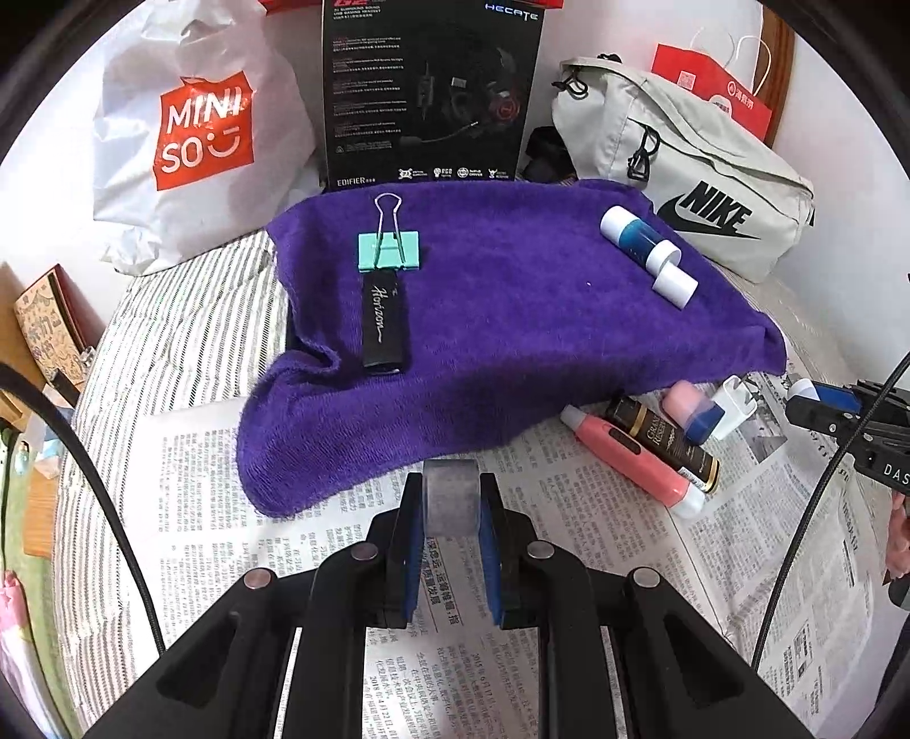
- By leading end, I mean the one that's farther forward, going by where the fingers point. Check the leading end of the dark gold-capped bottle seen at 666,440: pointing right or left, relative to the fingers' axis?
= Left.
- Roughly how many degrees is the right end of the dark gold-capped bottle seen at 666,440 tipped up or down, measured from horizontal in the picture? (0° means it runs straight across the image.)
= 36° down.
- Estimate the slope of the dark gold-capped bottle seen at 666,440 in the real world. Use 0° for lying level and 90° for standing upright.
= 2°.
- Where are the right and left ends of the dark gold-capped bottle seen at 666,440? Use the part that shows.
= 719,481 and 610,401
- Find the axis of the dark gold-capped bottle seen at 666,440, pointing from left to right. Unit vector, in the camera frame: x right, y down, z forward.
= (0.79, 0.52, -0.31)
